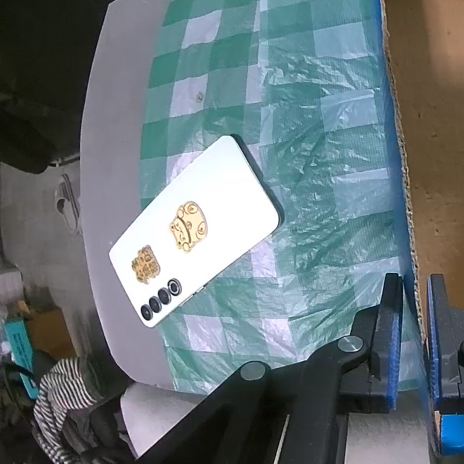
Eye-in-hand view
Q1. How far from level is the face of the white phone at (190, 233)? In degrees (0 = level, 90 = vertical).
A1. 2°

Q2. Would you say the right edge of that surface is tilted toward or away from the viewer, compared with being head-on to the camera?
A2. Toward the viewer

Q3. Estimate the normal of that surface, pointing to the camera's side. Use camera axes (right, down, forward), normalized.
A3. (-0.43, 0.07, -0.90)

